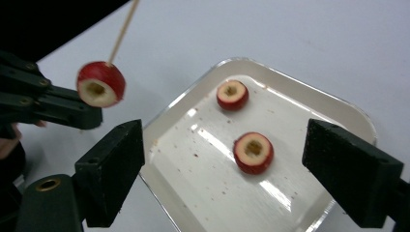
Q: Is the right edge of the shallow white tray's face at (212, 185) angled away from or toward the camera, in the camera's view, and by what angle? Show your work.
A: Normal (right, down, forward): (-0.29, -0.55, -0.78)
Result: toward by 16 degrees
